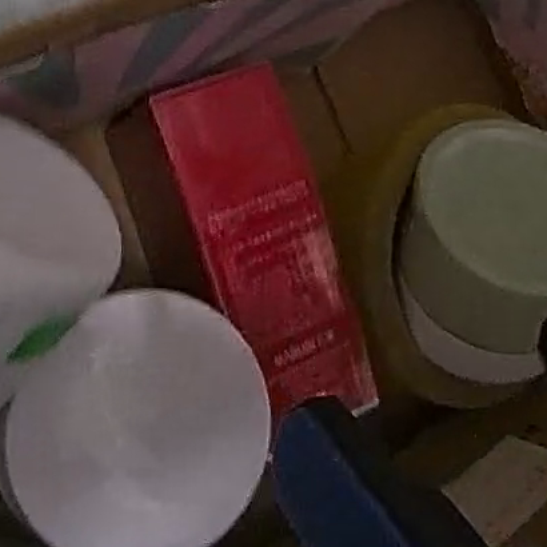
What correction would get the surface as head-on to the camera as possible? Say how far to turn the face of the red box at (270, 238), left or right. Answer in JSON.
{"turn": "left", "degrees": 26}
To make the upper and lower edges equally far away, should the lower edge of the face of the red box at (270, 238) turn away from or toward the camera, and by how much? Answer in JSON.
{"turn": "away", "degrees": 6}
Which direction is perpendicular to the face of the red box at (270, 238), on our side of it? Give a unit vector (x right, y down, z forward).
[0.45, -0.05, -0.89]
